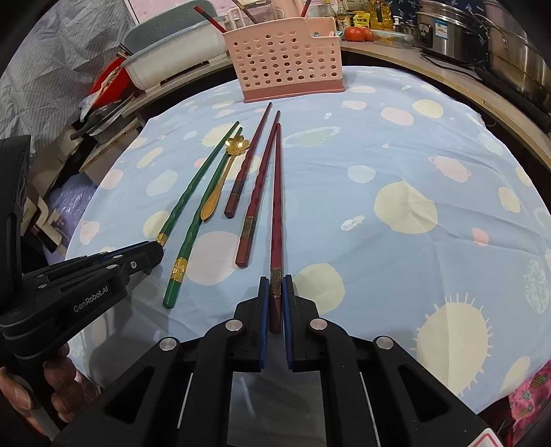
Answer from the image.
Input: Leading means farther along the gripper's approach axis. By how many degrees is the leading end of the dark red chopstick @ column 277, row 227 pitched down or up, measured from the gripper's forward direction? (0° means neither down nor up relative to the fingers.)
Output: up by 39 deg
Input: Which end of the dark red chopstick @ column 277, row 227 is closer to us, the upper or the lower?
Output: the lower end
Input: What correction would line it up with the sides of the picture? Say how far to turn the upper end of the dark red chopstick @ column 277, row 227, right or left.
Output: turn it left by 1 deg
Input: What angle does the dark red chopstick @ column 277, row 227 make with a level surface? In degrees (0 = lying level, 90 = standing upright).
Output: 2 deg
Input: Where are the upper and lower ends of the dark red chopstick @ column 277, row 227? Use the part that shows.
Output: column 279, row 122 and column 275, row 333
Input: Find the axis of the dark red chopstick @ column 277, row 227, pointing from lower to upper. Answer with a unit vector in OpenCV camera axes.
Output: x=0.02, y=-0.78, z=0.63
